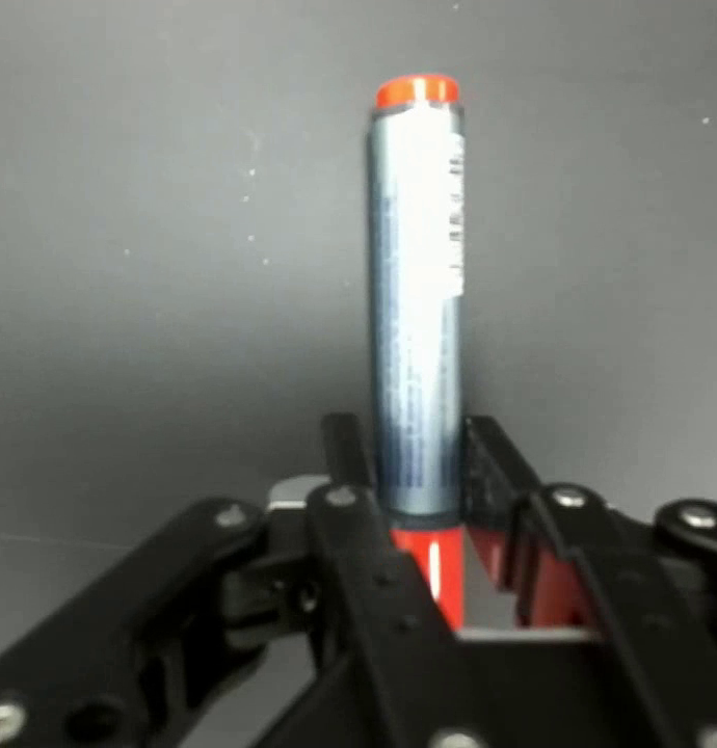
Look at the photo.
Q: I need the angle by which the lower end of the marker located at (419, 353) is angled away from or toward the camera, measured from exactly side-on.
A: 6° away from the camera
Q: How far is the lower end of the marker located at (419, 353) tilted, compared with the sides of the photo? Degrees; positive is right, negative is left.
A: 2
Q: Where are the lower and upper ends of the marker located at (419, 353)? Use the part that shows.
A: (427, 626) and (411, 75)
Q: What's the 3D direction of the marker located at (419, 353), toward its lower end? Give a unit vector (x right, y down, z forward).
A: [0.04, 0.99, 0.12]
